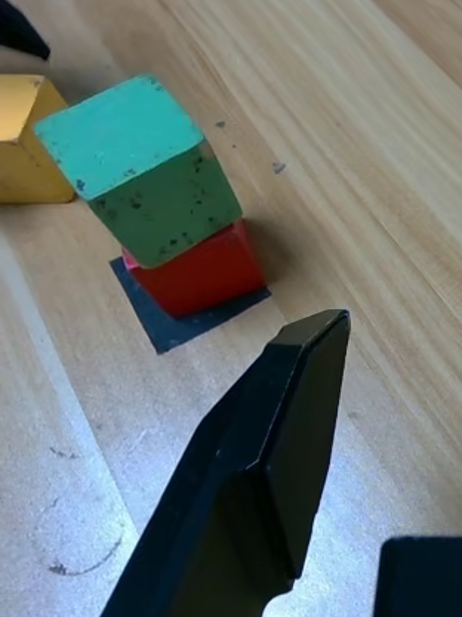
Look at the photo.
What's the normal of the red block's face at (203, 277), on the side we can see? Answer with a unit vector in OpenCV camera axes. [0.28, 0.78, -0.57]
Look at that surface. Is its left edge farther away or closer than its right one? closer
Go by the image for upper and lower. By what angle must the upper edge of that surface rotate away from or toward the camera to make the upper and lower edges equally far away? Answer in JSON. {"turn": "away", "degrees": 51}
